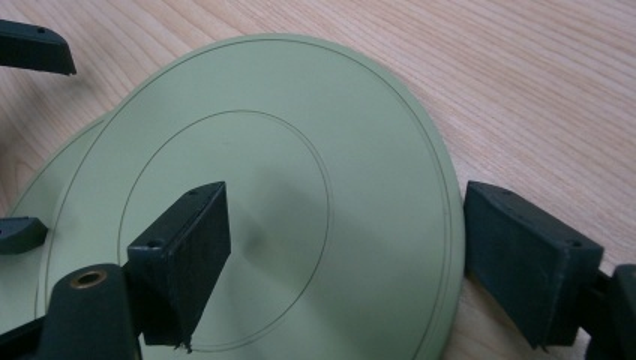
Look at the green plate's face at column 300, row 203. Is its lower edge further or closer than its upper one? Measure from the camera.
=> closer
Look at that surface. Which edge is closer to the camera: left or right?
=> right
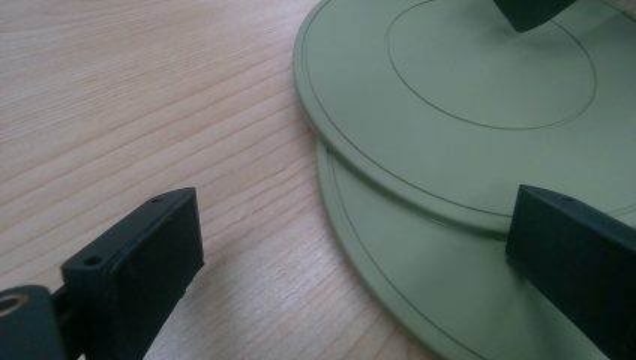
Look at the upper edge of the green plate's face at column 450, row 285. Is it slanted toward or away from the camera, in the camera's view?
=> away
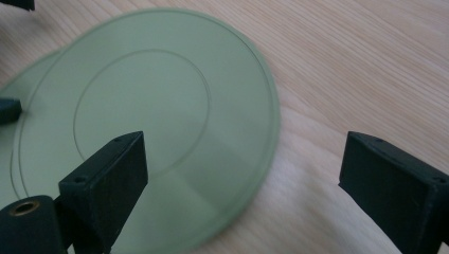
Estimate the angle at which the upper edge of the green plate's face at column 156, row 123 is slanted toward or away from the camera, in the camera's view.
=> 21 deg away
